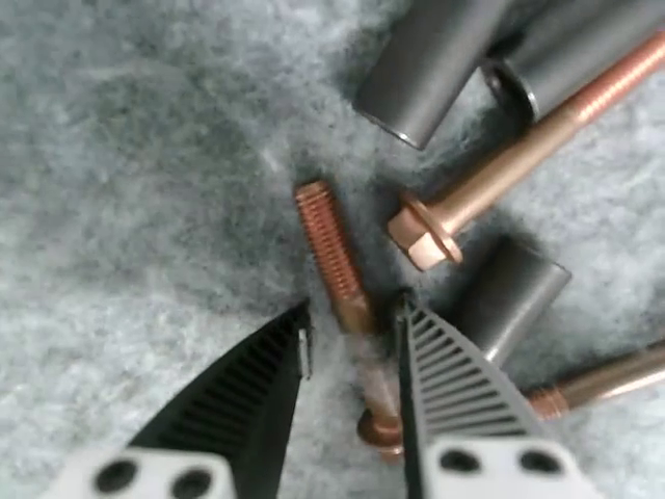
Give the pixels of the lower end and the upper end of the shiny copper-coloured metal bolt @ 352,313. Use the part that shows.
399,456 and 310,183
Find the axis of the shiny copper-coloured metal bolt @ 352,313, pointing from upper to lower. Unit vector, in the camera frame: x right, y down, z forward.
[0.29, 0.89, 0.35]
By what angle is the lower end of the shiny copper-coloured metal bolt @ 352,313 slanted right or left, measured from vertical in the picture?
right by 18°
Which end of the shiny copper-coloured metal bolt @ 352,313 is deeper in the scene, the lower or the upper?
lower
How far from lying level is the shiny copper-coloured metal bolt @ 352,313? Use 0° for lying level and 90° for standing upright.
2°
